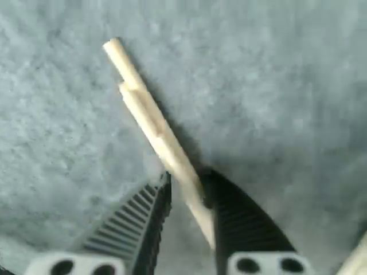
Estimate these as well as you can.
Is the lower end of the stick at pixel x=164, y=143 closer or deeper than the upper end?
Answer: deeper
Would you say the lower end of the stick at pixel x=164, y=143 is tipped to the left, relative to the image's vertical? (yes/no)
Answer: no
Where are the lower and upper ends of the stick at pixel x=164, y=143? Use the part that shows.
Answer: x=220, y=244 and x=108, y=41
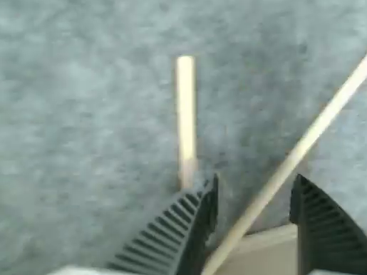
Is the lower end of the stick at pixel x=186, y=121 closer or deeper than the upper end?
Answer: deeper
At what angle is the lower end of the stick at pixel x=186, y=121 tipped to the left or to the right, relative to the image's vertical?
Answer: to the right by 1°
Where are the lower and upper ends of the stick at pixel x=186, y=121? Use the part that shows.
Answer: x=187, y=188 and x=185, y=55
